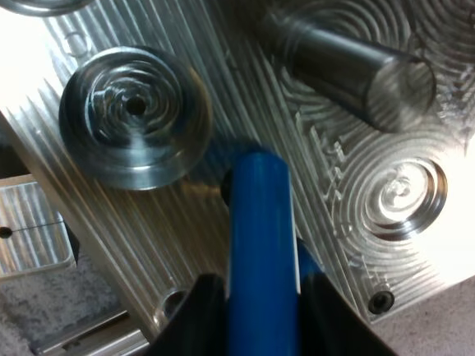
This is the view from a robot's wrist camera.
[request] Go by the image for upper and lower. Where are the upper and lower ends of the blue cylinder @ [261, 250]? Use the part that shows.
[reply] [259, 152] and [265, 355]
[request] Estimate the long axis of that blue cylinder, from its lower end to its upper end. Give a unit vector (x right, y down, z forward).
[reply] (0.02, -0.61, 0.79)
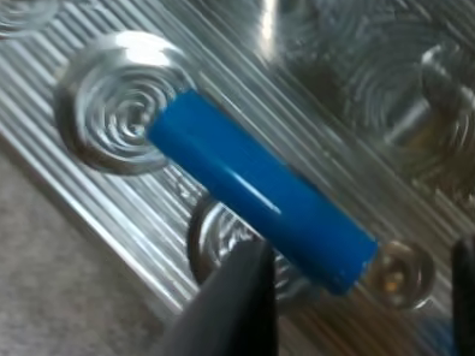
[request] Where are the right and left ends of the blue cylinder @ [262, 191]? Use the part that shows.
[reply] [360, 276] and [166, 107]
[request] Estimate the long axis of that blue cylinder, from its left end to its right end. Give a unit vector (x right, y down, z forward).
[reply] (0.75, 0.66, -0.06)
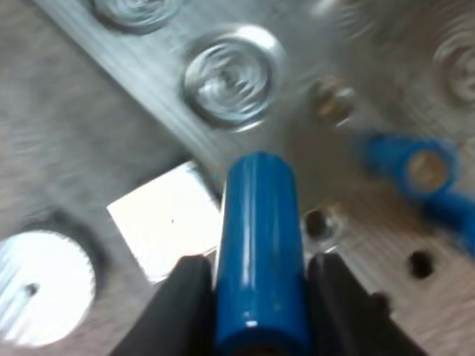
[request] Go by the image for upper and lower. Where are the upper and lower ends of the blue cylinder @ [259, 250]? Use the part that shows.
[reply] [258, 152] and [260, 355]
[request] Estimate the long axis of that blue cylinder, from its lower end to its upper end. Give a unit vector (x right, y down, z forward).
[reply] (0.03, -0.45, 0.89)
